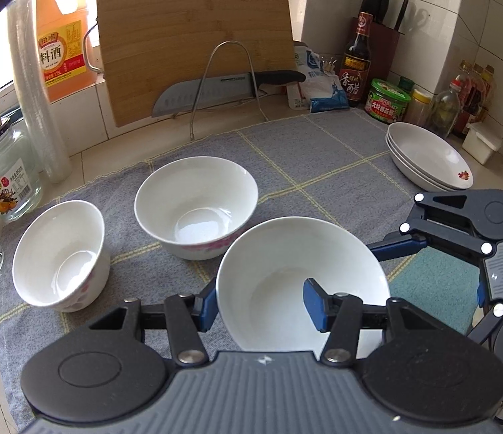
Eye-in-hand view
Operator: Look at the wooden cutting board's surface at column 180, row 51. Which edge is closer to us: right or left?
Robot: The left edge
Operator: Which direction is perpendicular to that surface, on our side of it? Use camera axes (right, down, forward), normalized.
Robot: [0.60, 0.37, -0.71]
